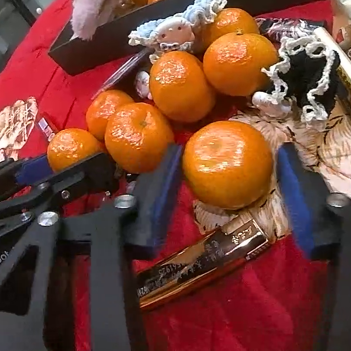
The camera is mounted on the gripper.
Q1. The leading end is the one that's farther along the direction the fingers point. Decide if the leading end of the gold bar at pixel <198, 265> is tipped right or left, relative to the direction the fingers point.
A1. Right.

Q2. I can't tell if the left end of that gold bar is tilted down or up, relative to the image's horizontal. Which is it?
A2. Down.

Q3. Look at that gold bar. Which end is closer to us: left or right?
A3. Right.

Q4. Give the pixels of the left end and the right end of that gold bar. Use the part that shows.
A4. <133, 296> and <259, 227>

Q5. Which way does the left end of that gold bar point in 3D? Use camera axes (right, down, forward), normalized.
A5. (-0.80, 0.56, 0.23)

